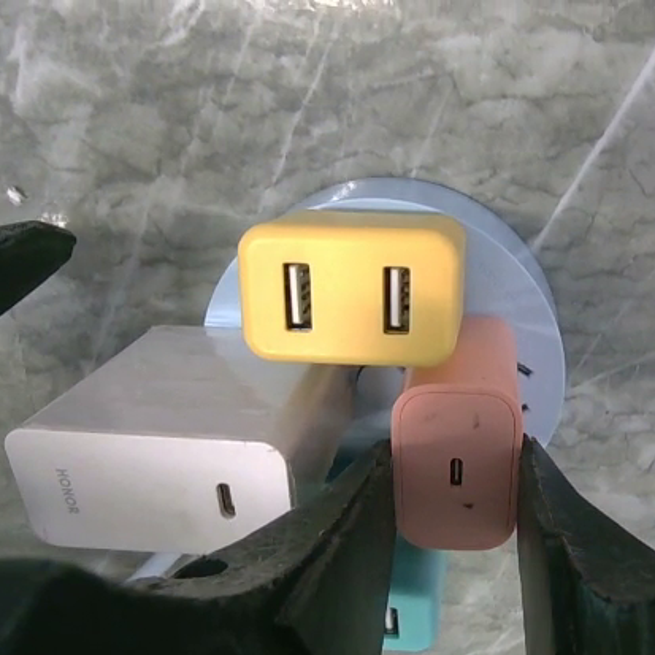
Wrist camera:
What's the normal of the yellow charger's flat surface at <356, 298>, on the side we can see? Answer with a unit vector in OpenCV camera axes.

x=-0.20, y=0.32, z=-0.93

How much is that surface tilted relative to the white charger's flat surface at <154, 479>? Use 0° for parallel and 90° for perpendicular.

2°.

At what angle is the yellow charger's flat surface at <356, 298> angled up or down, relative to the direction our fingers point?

27° up.

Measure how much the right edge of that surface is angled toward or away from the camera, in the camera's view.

10° toward the camera.

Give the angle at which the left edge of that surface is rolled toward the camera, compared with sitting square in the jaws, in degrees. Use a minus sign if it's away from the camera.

2

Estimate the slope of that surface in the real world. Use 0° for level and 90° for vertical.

4°.

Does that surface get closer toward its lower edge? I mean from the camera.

No.

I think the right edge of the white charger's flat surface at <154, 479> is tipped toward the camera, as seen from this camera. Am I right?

Yes.

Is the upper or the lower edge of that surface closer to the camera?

The upper edge.

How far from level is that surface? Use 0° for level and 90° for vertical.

2°.

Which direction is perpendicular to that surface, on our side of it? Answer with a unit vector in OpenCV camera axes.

x=-0.23, y=0.34, z=-0.91

